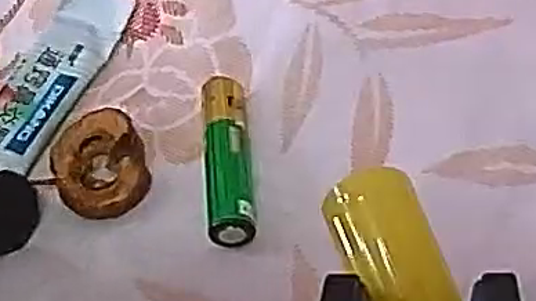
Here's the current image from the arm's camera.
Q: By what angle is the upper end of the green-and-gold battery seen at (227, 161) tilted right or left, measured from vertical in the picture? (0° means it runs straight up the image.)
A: 5 degrees left
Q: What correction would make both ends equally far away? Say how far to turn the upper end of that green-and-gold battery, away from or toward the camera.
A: turn it 41 degrees toward the camera
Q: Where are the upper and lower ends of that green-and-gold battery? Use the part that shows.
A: (220, 76) and (235, 246)
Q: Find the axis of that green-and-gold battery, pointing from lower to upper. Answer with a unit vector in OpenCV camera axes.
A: [-0.09, -0.75, 0.66]
